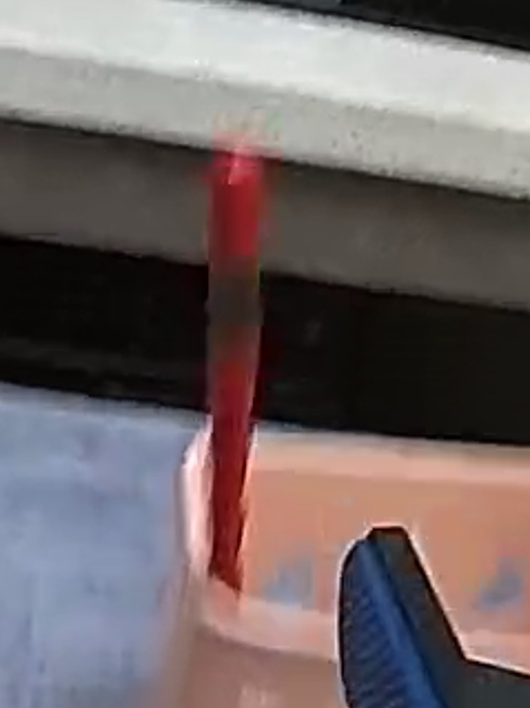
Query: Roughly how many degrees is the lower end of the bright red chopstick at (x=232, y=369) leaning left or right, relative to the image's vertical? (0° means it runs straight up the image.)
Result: 2° left
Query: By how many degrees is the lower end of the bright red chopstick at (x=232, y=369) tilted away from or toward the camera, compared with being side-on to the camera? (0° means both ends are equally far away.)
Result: 41° away
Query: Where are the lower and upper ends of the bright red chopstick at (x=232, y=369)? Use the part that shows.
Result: (x=224, y=588) and (x=237, y=150)
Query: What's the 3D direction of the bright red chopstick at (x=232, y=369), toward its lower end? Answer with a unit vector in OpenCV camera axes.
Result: [-0.03, 0.78, 0.63]
